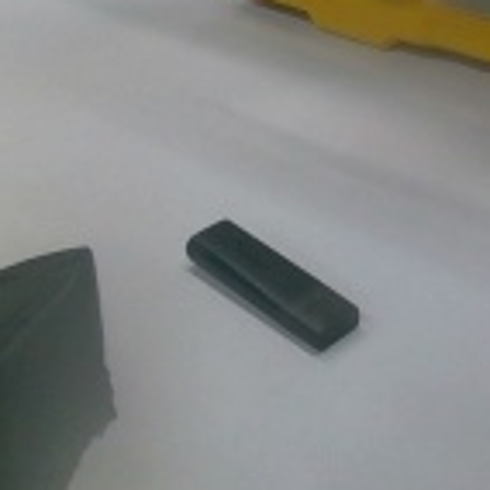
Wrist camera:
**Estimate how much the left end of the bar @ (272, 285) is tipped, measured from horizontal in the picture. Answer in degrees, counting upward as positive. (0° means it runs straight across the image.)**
36

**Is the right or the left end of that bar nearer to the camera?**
the right end

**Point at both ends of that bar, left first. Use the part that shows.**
(197, 230) and (347, 339)

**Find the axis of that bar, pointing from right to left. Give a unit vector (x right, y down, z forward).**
x=-0.62, y=-0.45, z=0.64

